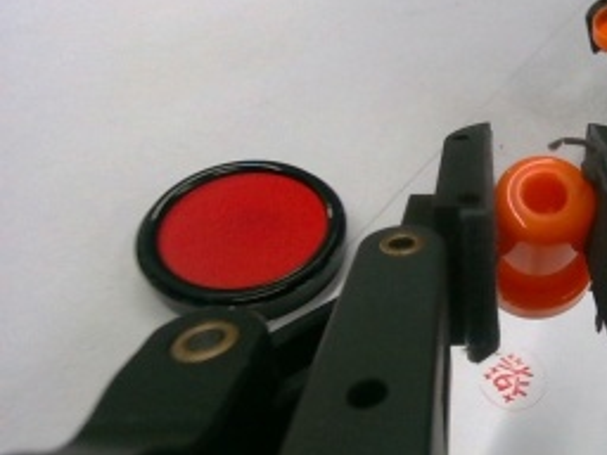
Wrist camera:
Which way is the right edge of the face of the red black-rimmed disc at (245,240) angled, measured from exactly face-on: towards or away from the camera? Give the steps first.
Normal (right, down, forward): x=-0.10, y=-0.66, z=-0.74
Result: Towards
